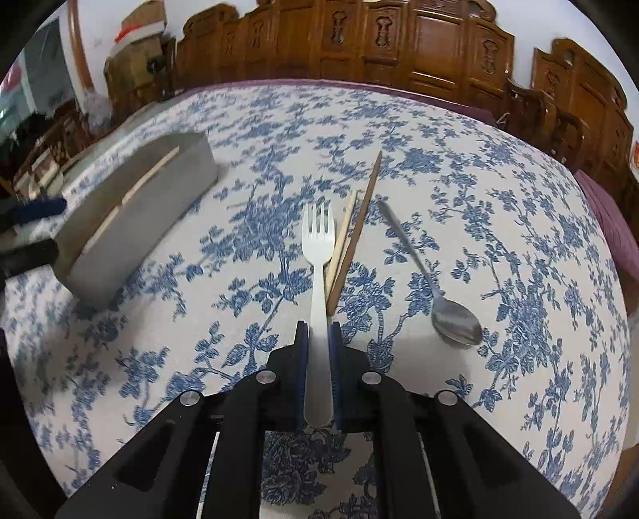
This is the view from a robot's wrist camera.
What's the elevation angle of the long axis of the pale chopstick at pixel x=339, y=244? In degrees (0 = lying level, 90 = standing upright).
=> 2°.
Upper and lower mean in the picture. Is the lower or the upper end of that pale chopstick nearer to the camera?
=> Lower.
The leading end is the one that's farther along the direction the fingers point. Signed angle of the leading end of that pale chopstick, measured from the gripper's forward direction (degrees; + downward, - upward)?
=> -44
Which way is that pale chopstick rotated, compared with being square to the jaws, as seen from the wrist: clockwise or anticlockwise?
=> Clockwise.
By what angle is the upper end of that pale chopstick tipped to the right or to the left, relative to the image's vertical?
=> Right by 16°.
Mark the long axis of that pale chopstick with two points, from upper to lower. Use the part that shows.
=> x=354, y=189 and x=324, y=299
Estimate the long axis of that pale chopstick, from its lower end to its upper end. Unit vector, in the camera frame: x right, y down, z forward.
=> (0.26, -0.80, 0.54)
